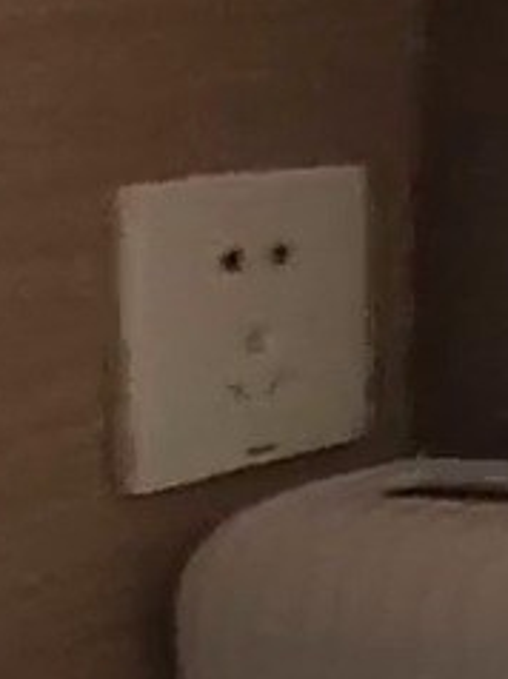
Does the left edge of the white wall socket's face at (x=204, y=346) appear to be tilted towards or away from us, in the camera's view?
towards

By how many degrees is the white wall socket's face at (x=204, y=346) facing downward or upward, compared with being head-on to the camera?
up by 2°

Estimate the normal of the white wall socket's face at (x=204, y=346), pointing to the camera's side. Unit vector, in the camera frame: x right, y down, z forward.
[0.67, -0.02, -0.75]

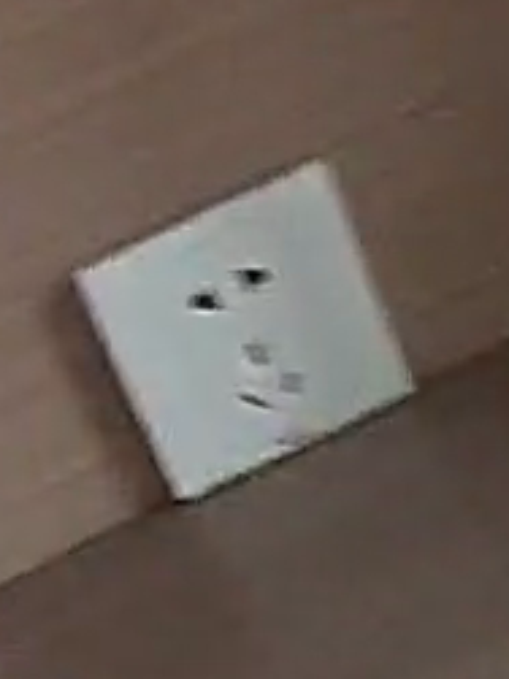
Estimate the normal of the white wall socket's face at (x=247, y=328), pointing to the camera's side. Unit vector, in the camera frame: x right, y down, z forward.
[0.10, 0.29, -0.95]

